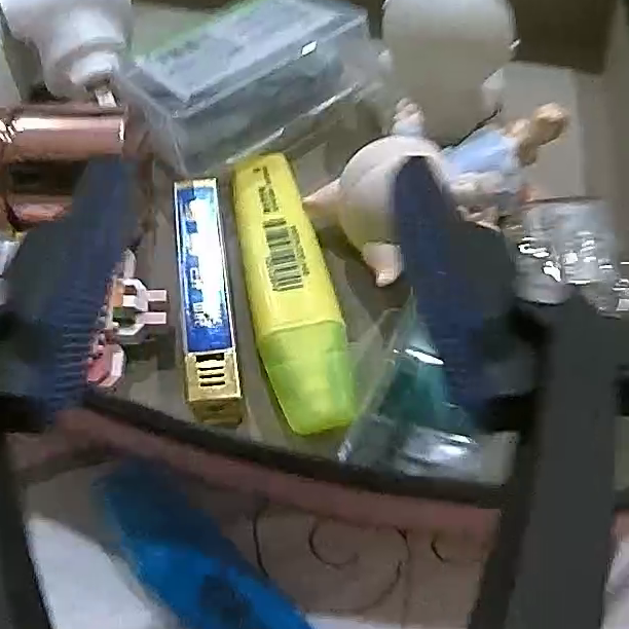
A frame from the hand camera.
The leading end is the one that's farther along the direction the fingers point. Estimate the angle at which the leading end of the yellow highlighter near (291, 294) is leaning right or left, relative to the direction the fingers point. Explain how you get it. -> Ends: upper (257, 156); lower (325, 430)
Axis, lower to upper (right, down, forward): [-0.23, -0.86, 0.45]
Fingers: [-0.08, -0.67, 0.74]
Result: left by 10°
